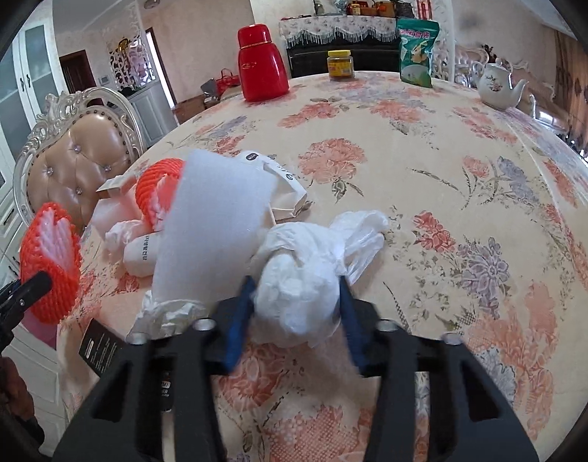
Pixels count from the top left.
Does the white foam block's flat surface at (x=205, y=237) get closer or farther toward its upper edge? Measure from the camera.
closer
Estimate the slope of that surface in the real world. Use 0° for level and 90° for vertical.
54°
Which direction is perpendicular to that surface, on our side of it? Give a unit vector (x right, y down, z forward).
[0.23, 0.12, -0.97]
